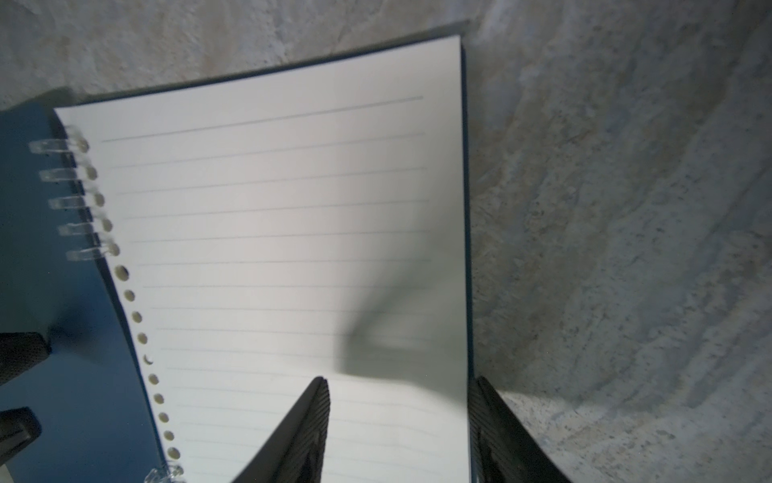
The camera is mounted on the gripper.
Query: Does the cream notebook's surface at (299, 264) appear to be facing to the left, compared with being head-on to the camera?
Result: yes
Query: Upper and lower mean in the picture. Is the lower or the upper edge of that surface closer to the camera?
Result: upper
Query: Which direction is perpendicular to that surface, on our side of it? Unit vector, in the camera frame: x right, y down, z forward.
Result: x=-0.15, y=0.27, z=-0.95
